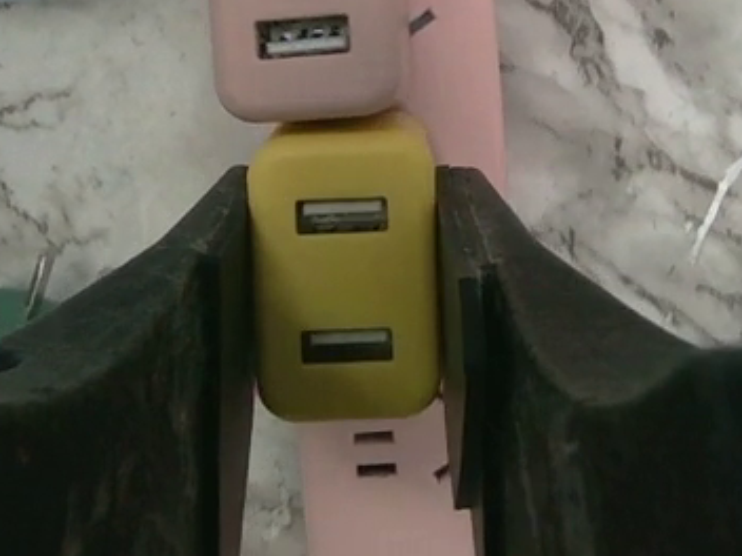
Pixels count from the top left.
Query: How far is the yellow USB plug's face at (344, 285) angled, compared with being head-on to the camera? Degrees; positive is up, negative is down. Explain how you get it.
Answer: Normal (right, down, forward): (-0.03, 0.25, -0.97)
Result: -15
